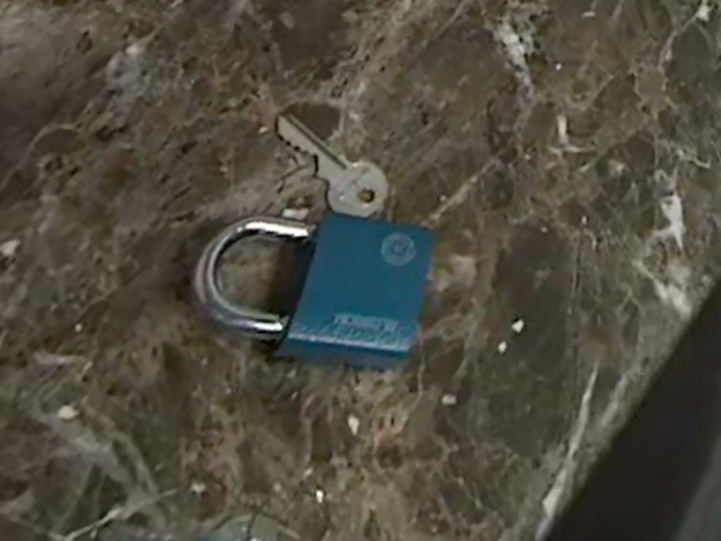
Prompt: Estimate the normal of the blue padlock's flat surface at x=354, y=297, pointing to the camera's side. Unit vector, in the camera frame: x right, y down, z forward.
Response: (0.31, -0.39, -0.87)

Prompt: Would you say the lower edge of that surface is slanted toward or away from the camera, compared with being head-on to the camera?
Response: Toward

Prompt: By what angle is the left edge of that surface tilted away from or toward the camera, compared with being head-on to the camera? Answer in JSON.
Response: {"direction": "toward", "degrees": 20}

